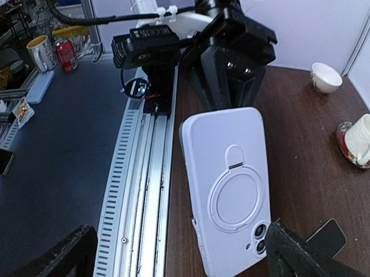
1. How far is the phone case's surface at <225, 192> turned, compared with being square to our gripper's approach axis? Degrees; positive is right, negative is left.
25
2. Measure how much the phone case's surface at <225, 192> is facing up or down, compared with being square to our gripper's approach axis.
27 deg up
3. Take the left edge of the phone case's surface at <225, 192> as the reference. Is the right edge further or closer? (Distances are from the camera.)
further
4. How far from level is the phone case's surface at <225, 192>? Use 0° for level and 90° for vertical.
40 deg
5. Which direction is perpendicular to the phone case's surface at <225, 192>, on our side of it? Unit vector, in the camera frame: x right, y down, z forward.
[0.40, -0.02, -0.91]
